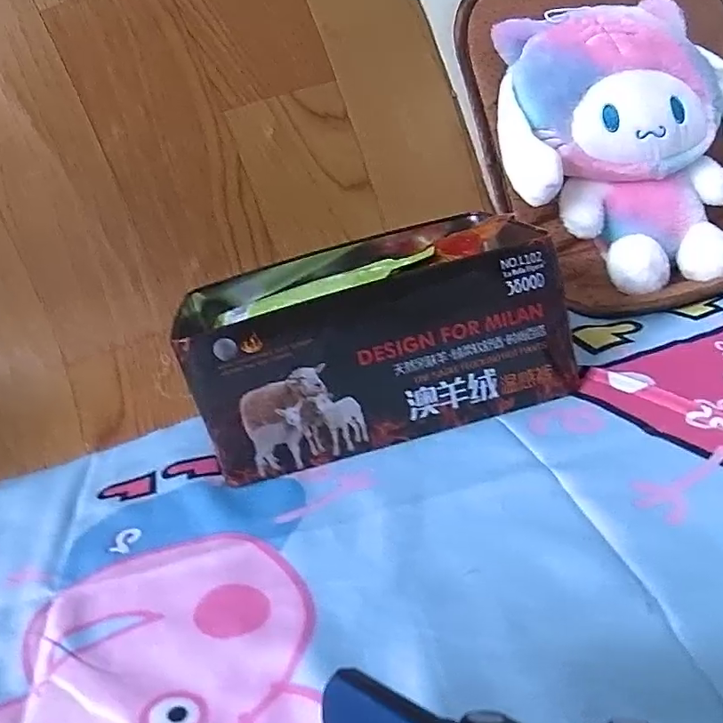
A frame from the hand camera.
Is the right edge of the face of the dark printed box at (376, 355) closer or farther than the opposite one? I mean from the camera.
Farther.
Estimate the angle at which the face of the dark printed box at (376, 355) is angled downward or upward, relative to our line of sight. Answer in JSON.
{"direction": "down", "degrees": 17}
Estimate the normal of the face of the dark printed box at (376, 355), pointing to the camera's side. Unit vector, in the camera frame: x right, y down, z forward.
[0.18, 0.29, -0.94]
